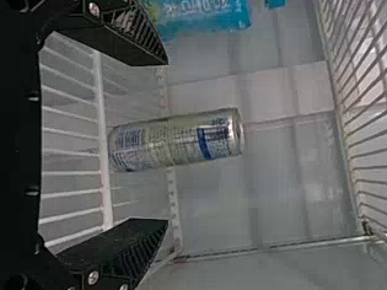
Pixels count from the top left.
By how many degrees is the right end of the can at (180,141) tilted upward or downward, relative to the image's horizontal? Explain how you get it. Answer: Ends: right (242,130); left (109,154)
Result: upward by 10°
